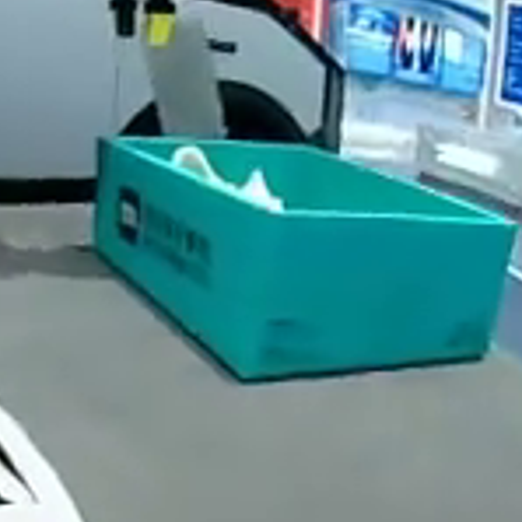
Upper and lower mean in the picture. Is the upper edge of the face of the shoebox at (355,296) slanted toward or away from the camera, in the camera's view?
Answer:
Toward the camera
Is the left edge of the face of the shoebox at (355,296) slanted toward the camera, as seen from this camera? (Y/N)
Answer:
Y
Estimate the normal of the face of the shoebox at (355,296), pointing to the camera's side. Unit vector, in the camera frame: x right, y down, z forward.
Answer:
x=0.50, y=0.32, z=-0.80
